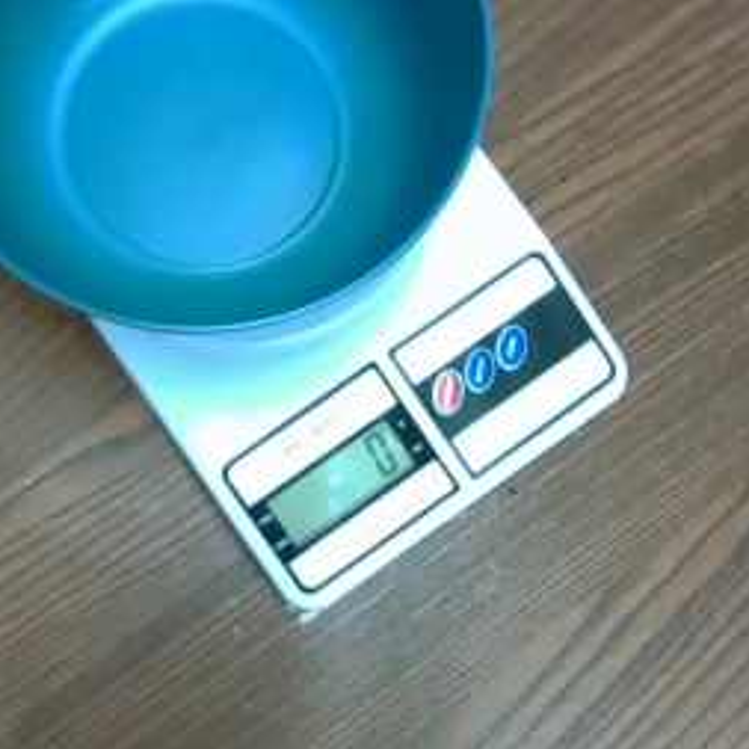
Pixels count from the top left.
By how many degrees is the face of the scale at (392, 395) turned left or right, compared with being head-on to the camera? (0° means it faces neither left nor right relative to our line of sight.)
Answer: Right by 12°
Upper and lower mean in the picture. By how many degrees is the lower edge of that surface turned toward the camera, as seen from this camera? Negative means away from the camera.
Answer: 5
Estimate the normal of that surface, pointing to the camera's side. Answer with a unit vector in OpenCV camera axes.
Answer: x=0.19, y=-0.11, z=-0.98
